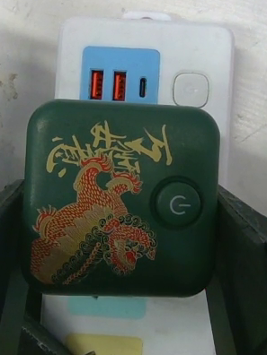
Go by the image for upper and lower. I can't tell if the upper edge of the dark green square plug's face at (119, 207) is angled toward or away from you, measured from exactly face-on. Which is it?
toward me

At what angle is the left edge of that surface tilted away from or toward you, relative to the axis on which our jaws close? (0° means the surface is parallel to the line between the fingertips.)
toward me by 2 degrees

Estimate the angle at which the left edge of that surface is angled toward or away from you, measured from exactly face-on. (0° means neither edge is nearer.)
toward me by 2 degrees

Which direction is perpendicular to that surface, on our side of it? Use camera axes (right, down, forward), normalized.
[0.07, 0.14, -0.99]

